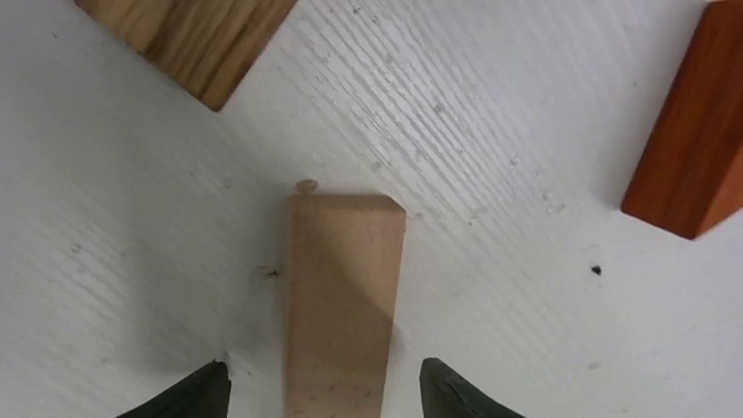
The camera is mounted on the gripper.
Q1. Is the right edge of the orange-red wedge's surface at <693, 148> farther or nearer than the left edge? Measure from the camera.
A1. nearer

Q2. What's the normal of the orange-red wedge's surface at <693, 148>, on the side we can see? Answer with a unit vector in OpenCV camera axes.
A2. (-0.93, -0.07, -0.36)

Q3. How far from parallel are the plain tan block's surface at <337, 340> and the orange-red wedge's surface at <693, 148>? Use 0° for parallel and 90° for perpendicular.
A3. 87°

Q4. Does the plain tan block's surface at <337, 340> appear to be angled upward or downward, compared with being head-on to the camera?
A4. downward

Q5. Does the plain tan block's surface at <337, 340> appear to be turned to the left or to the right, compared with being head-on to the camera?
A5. to the right

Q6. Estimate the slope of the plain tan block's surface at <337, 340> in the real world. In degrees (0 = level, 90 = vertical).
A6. 1°

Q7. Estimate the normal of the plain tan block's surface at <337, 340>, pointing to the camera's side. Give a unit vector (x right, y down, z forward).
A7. (0.27, 0.29, -0.92)

